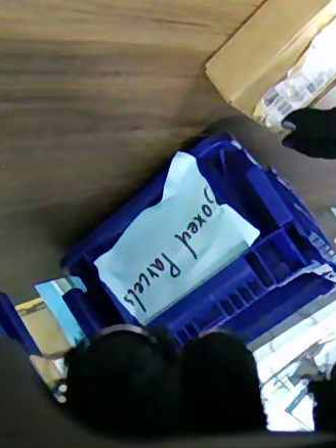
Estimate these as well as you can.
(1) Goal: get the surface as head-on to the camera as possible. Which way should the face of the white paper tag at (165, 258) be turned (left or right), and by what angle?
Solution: turn it right by 23 deg
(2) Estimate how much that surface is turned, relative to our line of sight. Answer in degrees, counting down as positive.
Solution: 7
